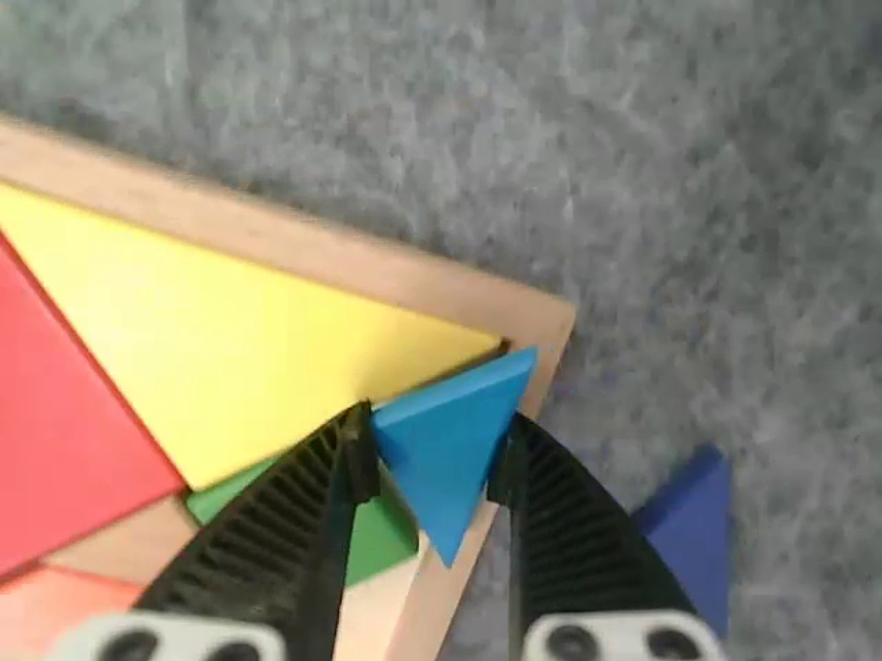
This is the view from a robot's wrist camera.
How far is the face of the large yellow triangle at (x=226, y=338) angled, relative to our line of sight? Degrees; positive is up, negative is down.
-21
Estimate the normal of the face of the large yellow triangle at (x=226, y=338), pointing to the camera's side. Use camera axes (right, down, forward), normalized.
x=0.03, y=0.33, z=-0.94
